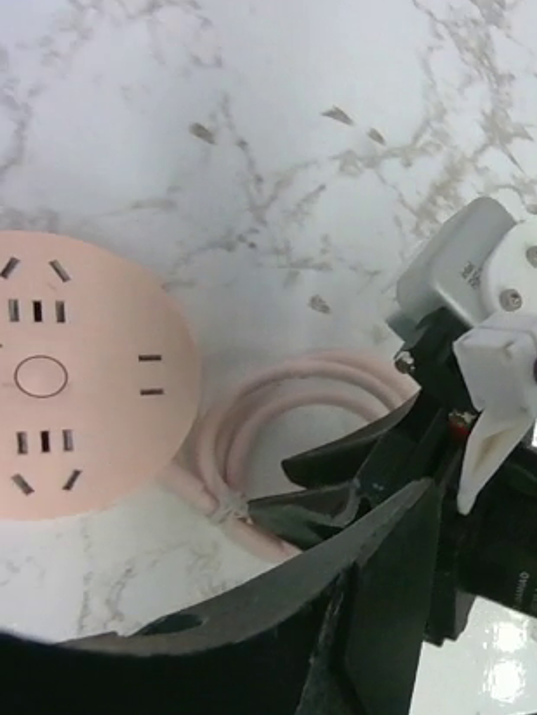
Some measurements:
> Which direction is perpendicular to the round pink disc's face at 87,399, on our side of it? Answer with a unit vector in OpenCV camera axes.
[0.23, -0.06, -0.97]
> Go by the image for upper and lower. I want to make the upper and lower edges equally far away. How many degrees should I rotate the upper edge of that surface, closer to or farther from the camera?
0 degrees
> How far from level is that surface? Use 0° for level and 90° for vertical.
2 degrees
